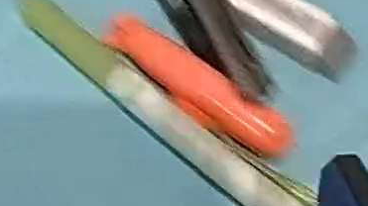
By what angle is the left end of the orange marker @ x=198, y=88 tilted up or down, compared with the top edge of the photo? 36° up
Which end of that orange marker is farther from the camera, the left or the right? the left end
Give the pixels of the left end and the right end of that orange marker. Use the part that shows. x=109, y=21 and x=287, y=153
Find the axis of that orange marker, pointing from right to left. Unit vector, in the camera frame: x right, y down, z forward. (-0.74, -0.57, 0.36)
